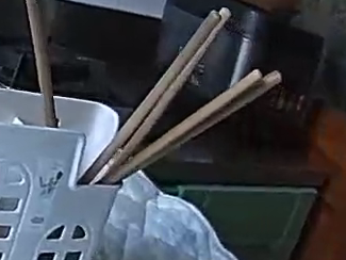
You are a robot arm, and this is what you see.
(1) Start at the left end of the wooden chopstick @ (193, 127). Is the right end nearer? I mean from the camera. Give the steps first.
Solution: Ends: right (278, 69); left (105, 182)
Axis, left to right (right, down, forward): x=0.81, y=-0.50, z=-0.31
Result: yes
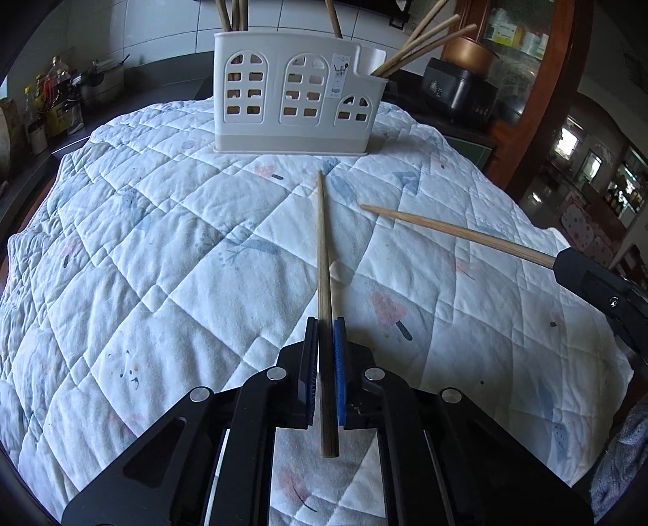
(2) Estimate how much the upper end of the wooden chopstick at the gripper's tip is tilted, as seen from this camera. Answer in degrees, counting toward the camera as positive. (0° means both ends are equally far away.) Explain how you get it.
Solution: Ends: upper (320, 170); lower (330, 457)
Axis, lower to upper (right, down, forward): x=-0.02, y=-0.71, z=0.70
Result: -48
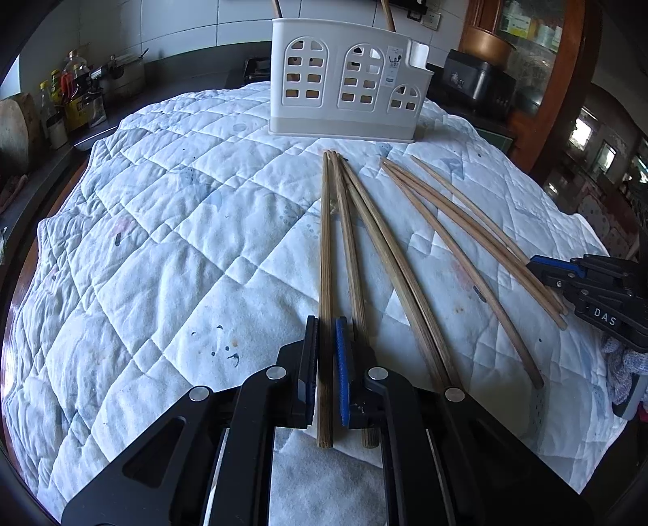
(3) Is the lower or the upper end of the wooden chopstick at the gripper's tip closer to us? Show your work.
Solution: Ends: upper (325, 152); lower (325, 447)
Axis, lower to upper (right, down, forward): x=0.00, y=-0.78, z=0.62
Result: lower
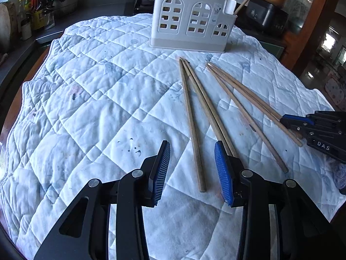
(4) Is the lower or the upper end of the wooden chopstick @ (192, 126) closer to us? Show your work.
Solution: Ends: upper (180, 60); lower (204, 192)
Axis, lower to upper (right, down, forward): x=-0.07, y=-0.84, z=0.54
Result: lower
